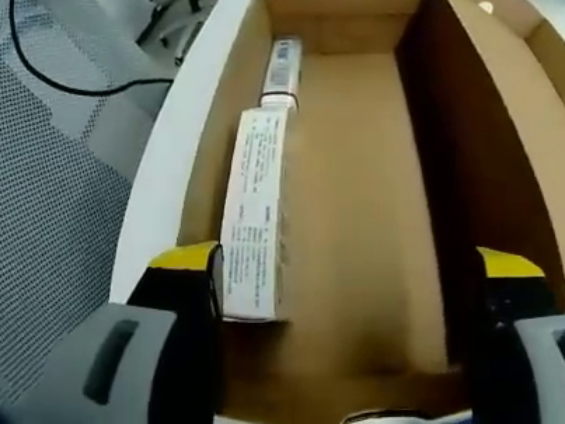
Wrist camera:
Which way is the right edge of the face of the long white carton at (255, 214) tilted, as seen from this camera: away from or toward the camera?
Toward.

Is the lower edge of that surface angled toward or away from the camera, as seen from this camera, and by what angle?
Toward by 21°.

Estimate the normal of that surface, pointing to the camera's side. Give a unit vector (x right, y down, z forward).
(-0.16, -0.36, -0.92)

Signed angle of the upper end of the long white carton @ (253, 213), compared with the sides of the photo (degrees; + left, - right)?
-3

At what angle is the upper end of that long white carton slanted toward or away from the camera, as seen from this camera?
Away by 23°.

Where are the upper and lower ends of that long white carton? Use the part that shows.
(264, 105) and (251, 321)

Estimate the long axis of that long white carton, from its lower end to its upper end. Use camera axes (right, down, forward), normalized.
(0.03, -0.93, 0.36)

